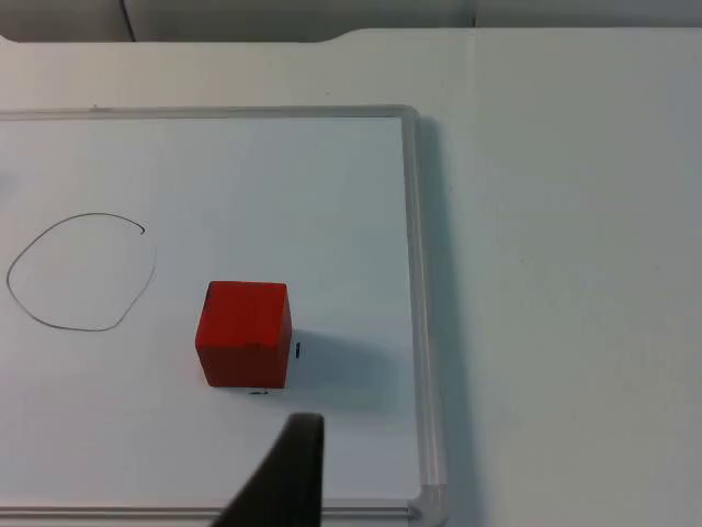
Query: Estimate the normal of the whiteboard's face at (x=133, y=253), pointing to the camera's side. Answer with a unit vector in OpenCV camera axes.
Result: x=-0.02, y=-0.67, z=-0.74
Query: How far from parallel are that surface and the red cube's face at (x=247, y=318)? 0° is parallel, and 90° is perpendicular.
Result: 1 deg
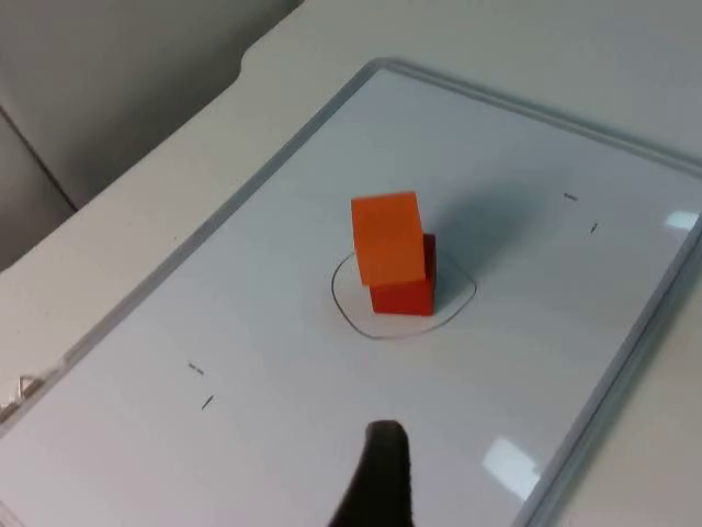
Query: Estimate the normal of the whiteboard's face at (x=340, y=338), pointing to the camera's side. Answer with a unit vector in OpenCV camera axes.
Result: x=-0.14, y=-0.60, z=-0.79
